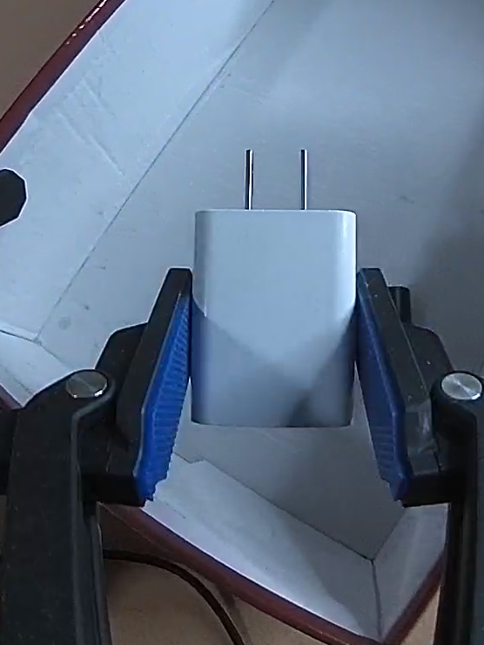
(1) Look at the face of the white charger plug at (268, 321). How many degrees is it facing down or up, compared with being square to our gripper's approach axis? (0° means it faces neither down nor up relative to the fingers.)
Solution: 29 degrees up
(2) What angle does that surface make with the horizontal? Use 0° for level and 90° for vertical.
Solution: 17 degrees
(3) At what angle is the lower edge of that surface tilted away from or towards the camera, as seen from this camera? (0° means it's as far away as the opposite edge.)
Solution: 5 degrees away
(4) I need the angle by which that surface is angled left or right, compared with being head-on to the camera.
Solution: 2 degrees left
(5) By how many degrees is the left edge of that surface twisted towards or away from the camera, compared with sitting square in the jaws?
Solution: 2 degrees away
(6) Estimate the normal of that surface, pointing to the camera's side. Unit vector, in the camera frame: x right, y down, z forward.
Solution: (-0.08, 0.09, -0.99)
